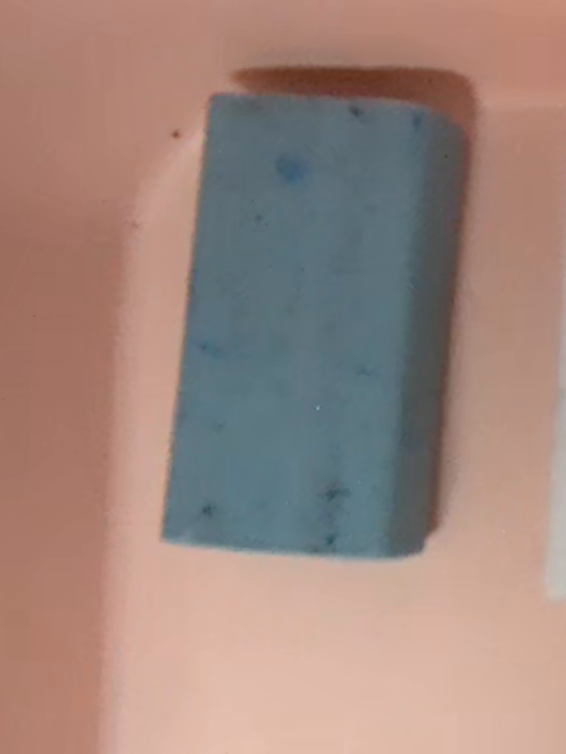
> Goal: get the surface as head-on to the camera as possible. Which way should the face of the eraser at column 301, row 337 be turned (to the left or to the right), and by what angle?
turn it 32 degrees right
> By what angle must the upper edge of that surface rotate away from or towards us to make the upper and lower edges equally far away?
turn it 2 degrees towards us
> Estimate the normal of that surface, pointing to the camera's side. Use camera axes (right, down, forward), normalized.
(-0.54, -0.01, -0.84)
